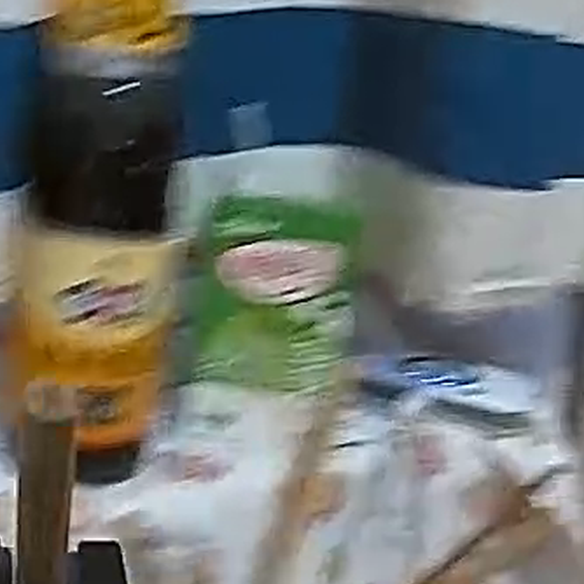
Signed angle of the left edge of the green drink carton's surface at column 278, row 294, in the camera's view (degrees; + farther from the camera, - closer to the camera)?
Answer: 2
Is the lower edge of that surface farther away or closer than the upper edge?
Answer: Farther away
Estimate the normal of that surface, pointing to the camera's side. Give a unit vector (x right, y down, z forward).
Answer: (-0.02, 0.22, -0.97)
